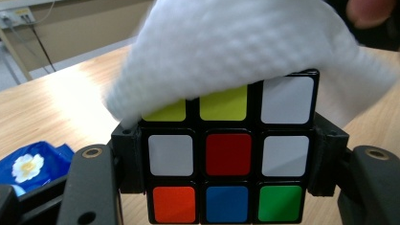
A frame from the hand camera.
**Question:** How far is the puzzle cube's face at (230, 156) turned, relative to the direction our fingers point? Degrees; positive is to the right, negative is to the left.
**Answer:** -3

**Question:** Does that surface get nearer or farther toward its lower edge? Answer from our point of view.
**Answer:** Farther.

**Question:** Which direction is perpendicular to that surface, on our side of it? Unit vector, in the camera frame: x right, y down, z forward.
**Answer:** x=-0.04, y=0.17, z=-0.98

